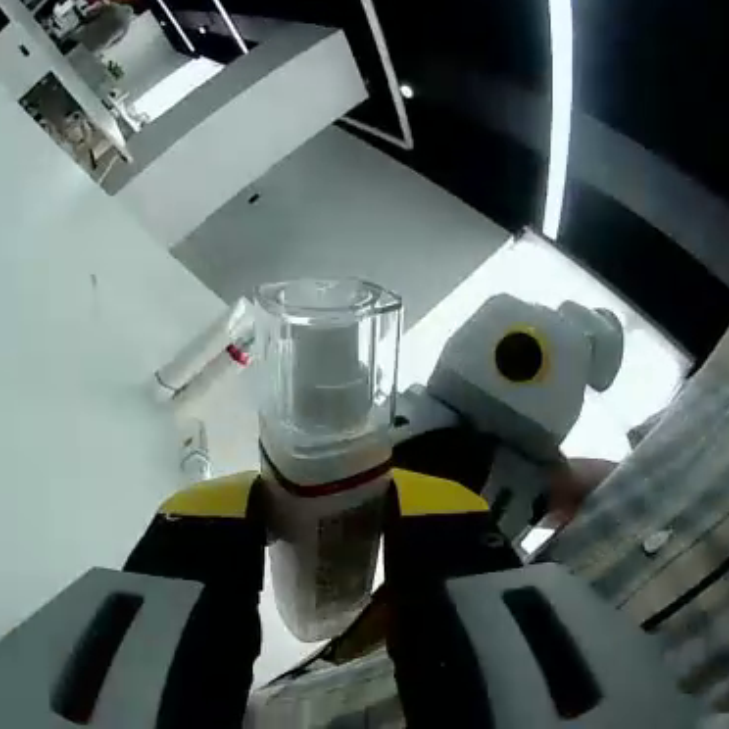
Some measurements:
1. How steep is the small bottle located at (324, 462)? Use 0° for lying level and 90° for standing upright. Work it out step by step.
Ends: upper (331, 279); lower (315, 640)
Axis, lower to upper (right, down, forward): [0.05, -0.95, -0.31]
Up: [0.76, -0.65, 0.01]
Result: 41°
